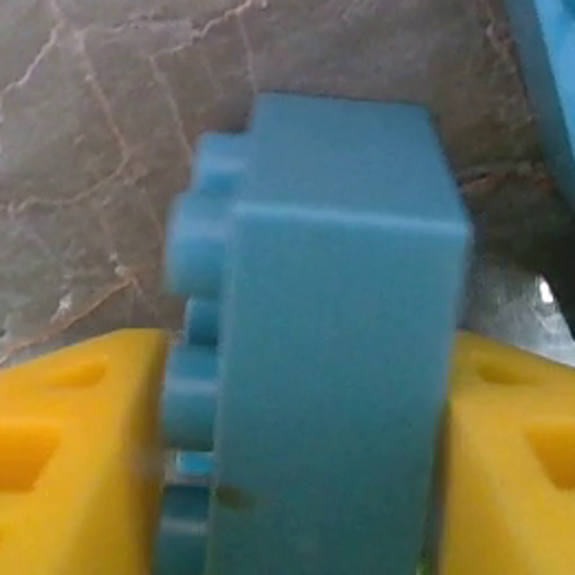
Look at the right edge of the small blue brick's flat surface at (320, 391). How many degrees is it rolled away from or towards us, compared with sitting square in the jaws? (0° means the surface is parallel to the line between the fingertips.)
Towards by 2 degrees
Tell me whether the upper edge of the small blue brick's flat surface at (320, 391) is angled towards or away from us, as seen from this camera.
Towards
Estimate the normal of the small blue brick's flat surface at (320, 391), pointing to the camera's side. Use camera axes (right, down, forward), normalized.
(-0.05, 0.46, -0.89)
